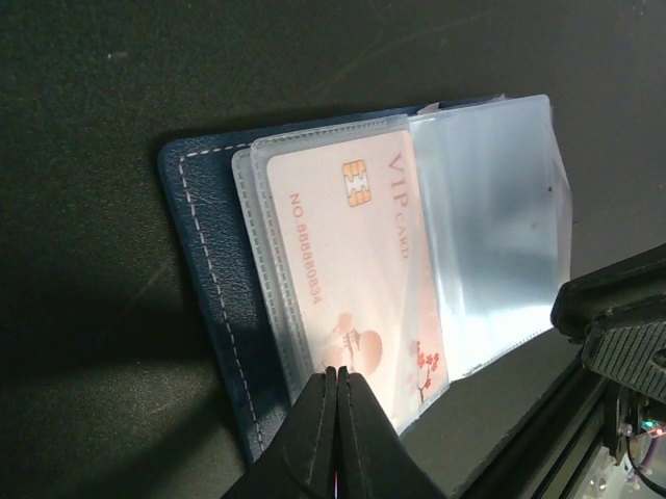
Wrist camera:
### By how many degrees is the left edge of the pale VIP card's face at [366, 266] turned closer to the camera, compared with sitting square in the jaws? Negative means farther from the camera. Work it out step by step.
Normal (right, down, forward): (0.68, 0.04, -0.73)
Line between the fingertips: (1.00, 0.00, -0.02)
Result: 44

